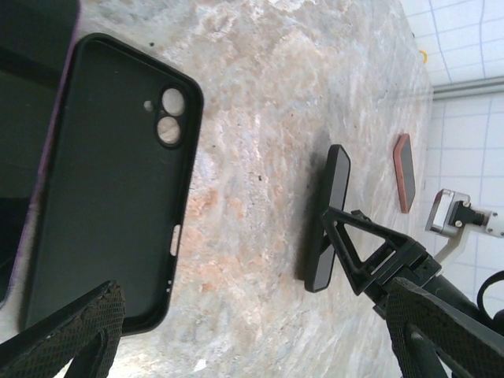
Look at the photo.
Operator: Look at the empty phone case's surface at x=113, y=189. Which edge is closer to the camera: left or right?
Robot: the left edge
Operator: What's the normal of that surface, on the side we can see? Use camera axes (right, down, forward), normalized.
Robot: (0.78, 0.06, -0.62)
